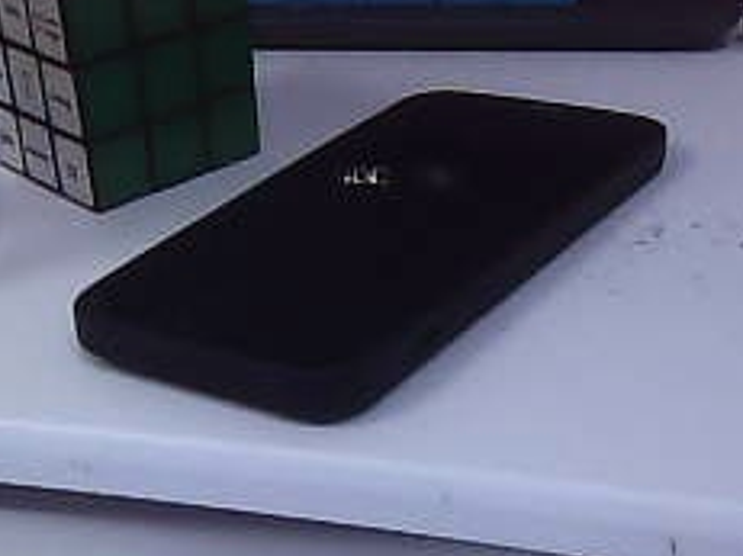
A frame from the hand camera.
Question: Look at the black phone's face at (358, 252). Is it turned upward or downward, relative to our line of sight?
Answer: up

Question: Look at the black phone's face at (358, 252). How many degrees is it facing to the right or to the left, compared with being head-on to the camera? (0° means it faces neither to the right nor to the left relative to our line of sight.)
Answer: left by 6 deg

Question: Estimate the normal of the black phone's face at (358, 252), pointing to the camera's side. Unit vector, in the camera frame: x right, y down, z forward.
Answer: x=-0.04, y=-0.90, z=-0.43

